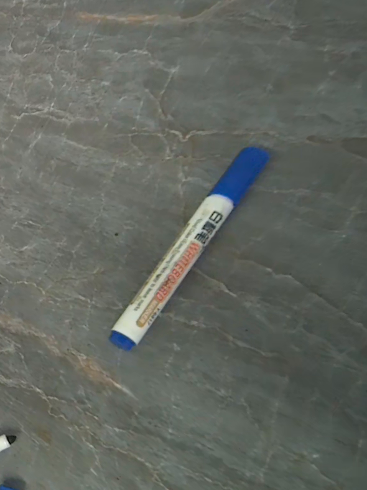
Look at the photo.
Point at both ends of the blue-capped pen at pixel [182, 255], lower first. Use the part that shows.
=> [116, 346] and [259, 148]
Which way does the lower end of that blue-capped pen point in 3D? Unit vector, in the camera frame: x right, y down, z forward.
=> x=-0.45, y=0.79, z=-0.41
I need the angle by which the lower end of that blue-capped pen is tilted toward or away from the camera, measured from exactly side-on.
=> toward by 24°
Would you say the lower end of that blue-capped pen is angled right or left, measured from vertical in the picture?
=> left
